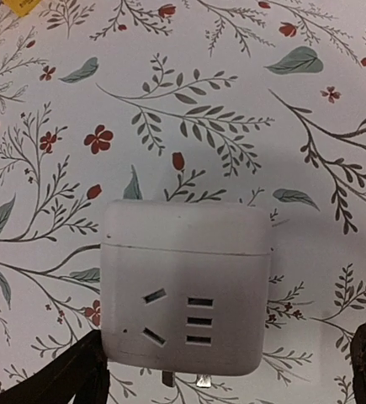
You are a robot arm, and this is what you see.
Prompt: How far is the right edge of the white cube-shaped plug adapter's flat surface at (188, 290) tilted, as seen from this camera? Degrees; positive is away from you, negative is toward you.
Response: -6

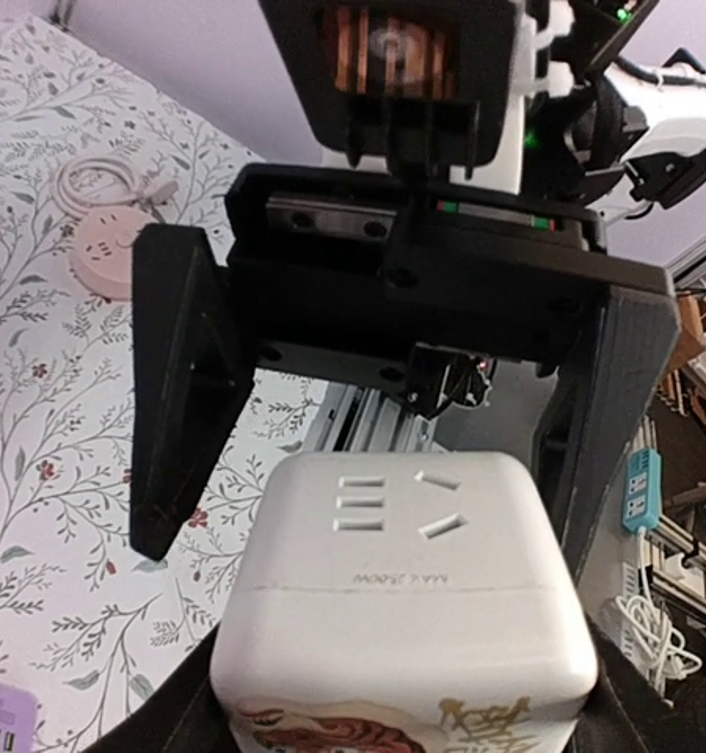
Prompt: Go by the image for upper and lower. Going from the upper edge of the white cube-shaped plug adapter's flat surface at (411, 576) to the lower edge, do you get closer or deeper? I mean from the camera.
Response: closer

